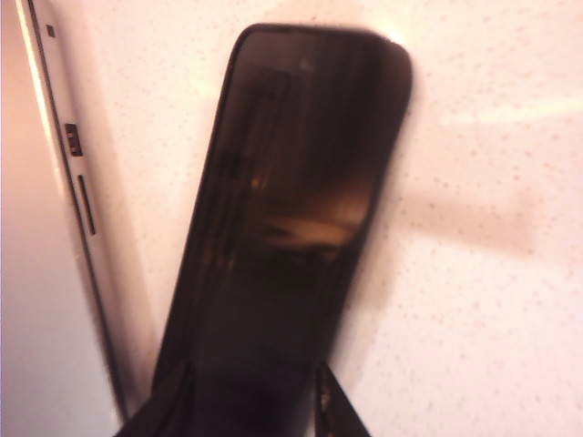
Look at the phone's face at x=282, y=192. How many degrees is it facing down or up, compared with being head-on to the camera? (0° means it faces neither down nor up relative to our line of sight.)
down by 4 degrees

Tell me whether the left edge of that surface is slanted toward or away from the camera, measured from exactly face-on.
away

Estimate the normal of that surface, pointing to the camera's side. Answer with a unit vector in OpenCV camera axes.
[-0.38, 0.12, -0.92]

